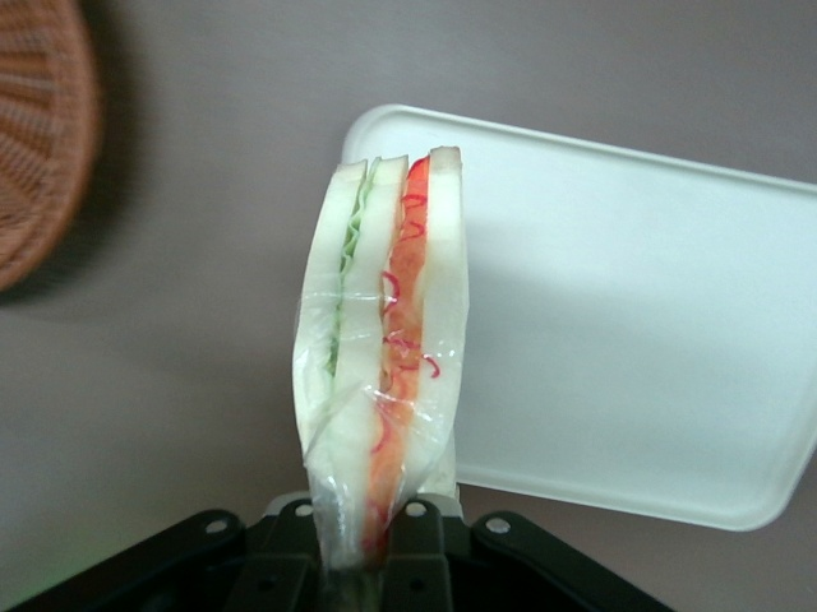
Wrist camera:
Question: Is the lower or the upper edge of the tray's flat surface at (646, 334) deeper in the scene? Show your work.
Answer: Normal (right, down, forward): x=-0.05, y=0.29, z=-0.96
Result: Lower.

